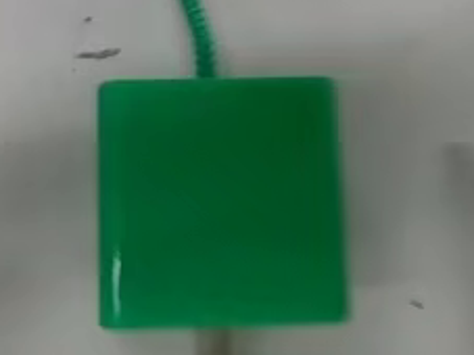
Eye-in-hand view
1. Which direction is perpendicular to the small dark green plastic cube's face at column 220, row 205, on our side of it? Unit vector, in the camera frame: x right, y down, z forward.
[0.08, -0.06, -0.99]
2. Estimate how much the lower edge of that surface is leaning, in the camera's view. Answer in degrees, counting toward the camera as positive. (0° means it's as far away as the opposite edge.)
1
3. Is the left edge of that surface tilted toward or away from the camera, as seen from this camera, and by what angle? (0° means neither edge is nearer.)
Toward by 4 degrees.
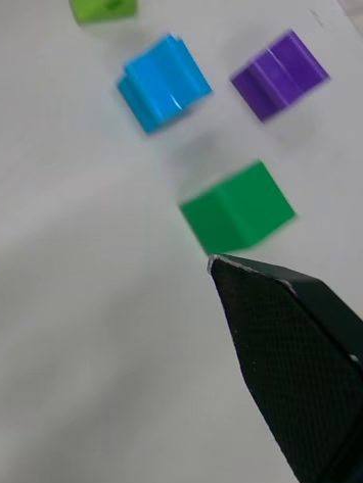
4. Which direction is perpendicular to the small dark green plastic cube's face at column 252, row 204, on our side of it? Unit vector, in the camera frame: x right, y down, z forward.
[0.41, -0.15, -0.90]
